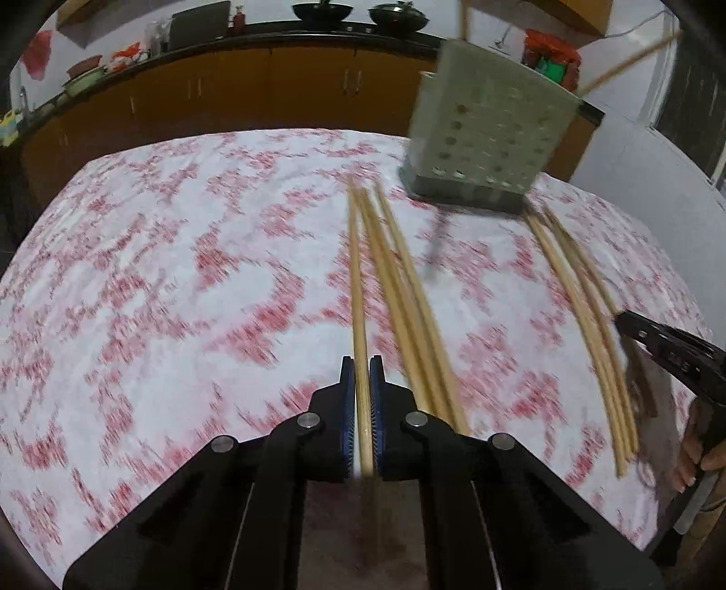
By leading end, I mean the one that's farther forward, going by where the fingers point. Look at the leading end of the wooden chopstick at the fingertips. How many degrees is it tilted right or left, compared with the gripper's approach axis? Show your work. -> Ends: upper (351, 194); lower (368, 477)
Axis, lower to upper (right, down, forward): x=-0.06, y=-0.74, z=0.67
Fingers: x=-0.01, y=-0.27, z=0.96
Result: left by 4 deg
